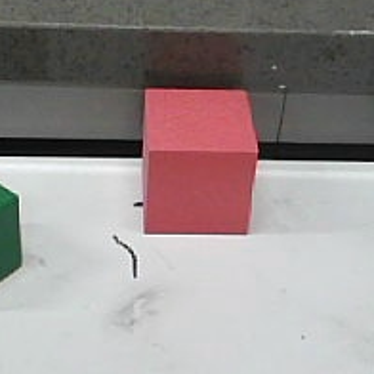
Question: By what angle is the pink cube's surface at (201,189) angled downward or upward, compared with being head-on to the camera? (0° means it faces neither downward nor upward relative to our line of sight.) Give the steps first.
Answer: Normal (right, down, forward): (0.03, 0.66, -0.75)
Result: Down by 41 deg.

